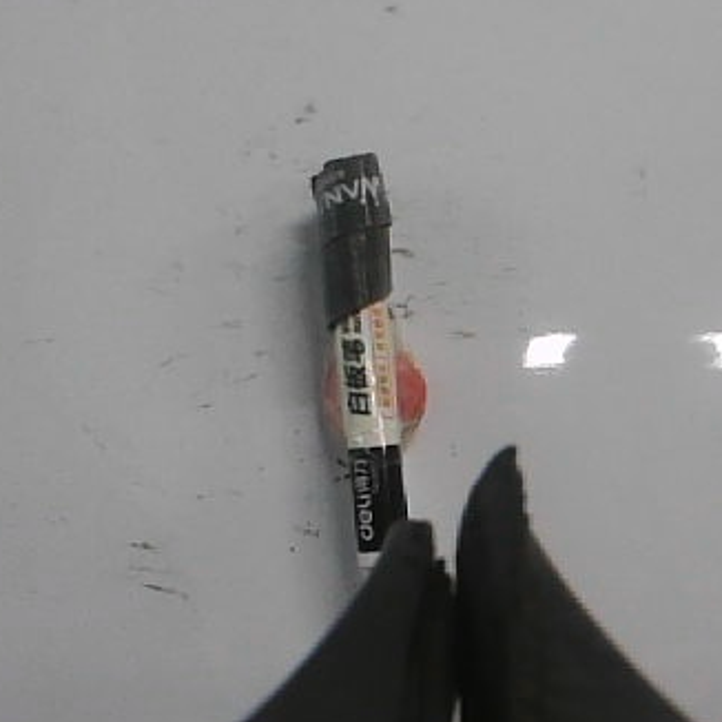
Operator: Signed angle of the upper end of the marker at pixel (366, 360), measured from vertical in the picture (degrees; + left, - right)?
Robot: 4
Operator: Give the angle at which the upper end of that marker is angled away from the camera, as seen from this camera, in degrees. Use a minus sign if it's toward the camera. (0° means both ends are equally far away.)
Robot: -1
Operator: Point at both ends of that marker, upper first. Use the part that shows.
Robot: (351, 154) and (380, 567)
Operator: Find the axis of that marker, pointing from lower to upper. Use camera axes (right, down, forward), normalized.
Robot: x=-0.07, y=-1.00, z=-0.01
